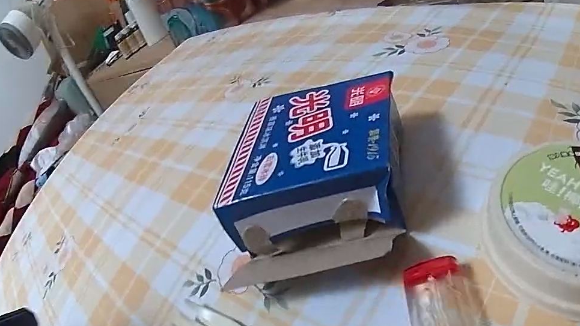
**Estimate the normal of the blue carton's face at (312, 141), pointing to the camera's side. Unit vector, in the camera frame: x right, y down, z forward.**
(-0.40, -0.74, -0.54)

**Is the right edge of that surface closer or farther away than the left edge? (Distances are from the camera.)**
closer

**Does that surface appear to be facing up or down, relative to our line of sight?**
up

